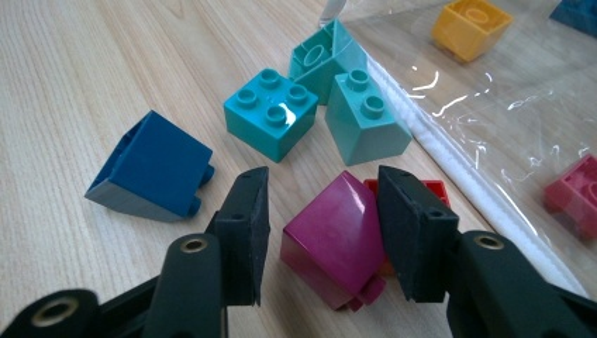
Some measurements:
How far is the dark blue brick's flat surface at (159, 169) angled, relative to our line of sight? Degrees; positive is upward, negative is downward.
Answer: 15
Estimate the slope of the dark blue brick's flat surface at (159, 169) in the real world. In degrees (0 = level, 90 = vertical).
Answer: 42 deg
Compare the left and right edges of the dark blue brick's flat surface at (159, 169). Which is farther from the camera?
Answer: the right edge
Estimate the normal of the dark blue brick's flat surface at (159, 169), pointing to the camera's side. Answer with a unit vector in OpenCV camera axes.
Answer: [0.71, -0.24, -0.66]
